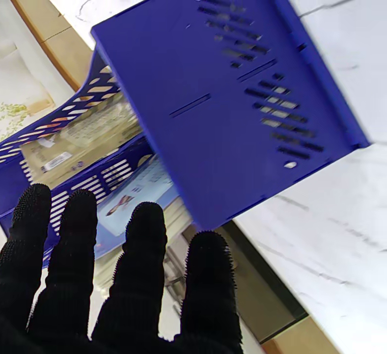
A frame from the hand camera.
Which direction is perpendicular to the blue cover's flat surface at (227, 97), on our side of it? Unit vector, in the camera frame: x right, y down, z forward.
x=0.42, y=-0.08, z=-0.90
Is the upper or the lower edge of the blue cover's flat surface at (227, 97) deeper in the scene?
upper
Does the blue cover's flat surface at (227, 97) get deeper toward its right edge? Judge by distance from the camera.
yep
